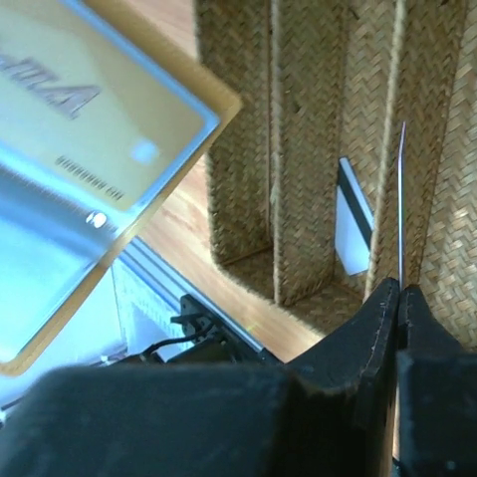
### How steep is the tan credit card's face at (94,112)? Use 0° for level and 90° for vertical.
64°

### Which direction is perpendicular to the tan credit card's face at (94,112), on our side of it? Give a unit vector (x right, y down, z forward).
x=0.14, y=0.29, z=-0.95

